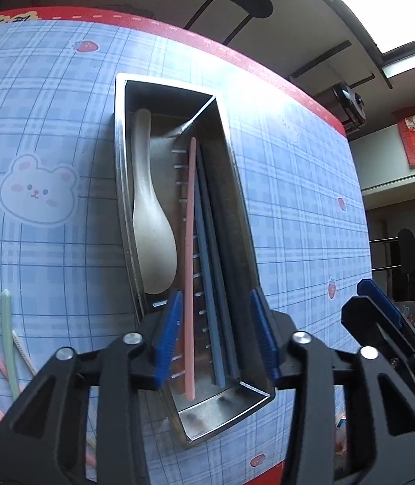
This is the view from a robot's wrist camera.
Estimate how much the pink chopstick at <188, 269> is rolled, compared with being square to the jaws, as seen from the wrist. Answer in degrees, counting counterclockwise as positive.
0
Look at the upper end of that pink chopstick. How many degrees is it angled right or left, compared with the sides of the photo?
Right by 1 degree
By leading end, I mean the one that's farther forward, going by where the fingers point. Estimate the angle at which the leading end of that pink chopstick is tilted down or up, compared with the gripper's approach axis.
Up by 65 degrees
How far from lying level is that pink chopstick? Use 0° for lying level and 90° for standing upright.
0 degrees
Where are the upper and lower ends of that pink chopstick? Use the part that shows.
<193, 137> and <190, 400>
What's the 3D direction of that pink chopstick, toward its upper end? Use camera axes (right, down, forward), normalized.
(0.01, -0.99, 0.15)
